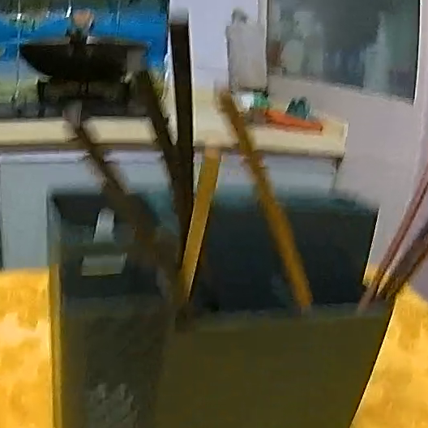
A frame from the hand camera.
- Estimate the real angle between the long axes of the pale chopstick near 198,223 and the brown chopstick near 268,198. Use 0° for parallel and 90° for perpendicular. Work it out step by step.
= Ends: upper 213,147; lower 182,299
Axis, lower to upper (right, down, forward): [0.19, -0.79, -0.58]
Other ends: upper 220,89; lower 307,311
Other axis, lower to upper: [-0.34, -0.66, -0.67]
Result: 32°
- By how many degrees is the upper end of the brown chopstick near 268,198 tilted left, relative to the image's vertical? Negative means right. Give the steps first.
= Ends: upper 220,89; lower 307,311
Result: 21
